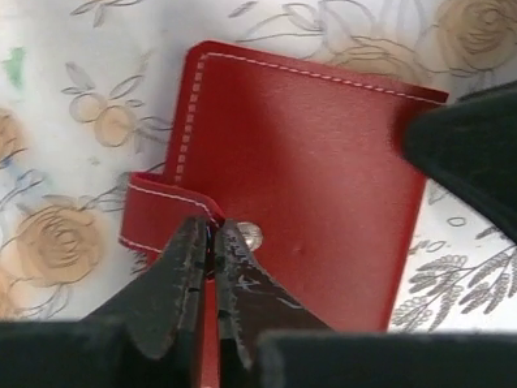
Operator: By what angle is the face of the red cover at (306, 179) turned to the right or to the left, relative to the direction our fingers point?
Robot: Left by 3 degrees
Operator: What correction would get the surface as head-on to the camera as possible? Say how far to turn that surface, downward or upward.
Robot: Turn it up by 16 degrees
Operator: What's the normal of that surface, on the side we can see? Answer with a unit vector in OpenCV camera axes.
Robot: [0.02, 0.29, -0.96]
